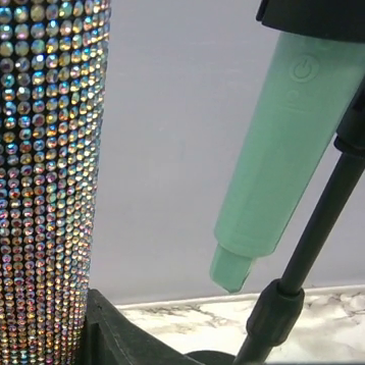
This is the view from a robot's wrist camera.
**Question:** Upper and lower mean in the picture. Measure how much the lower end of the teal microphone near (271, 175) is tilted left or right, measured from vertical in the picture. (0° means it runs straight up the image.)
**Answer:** 25 deg left

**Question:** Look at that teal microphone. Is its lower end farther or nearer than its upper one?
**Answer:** Farther

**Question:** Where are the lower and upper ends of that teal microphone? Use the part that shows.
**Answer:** (219, 288) and (336, 38)

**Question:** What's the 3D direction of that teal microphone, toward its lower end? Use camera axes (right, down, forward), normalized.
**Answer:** (-0.23, 0.84, 0.49)

